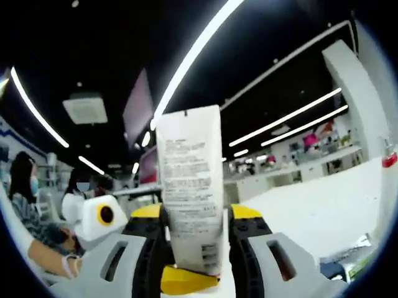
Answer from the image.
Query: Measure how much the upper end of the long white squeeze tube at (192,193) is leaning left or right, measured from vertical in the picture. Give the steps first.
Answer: Ends: upper (184,106); lower (202,277)
Result: 6° left
